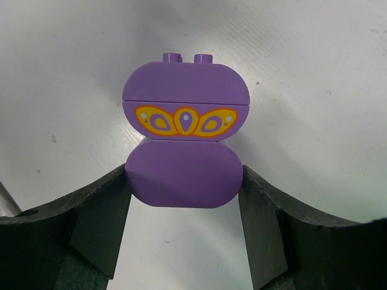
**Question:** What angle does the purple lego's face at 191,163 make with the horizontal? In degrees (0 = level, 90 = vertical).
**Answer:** 18°

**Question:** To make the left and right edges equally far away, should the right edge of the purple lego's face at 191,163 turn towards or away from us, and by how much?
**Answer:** turn it 1° away from us

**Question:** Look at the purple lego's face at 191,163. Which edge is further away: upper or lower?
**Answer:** lower

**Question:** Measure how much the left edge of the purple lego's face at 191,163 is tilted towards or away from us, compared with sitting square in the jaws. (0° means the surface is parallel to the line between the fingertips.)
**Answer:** 0°

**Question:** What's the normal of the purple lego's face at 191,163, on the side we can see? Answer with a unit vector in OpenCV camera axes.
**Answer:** (-0.01, 0.27, -0.96)

